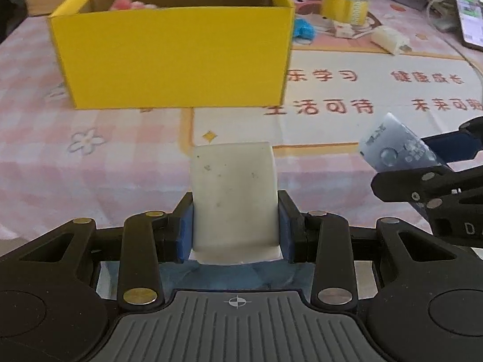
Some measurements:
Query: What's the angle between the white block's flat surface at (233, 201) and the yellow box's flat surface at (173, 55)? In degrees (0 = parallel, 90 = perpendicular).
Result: 72 degrees
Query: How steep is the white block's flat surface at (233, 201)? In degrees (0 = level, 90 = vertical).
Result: 19 degrees
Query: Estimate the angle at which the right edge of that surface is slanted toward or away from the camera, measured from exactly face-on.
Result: 1 degree toward the camera
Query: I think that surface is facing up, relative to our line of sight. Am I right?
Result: yes
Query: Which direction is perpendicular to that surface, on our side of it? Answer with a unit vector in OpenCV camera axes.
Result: x=0.00, y=-0.31, z=-0.95
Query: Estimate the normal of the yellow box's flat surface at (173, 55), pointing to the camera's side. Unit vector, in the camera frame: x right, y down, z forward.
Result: x=0.07, y=0.80, z=-0.59
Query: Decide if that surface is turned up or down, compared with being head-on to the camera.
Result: down
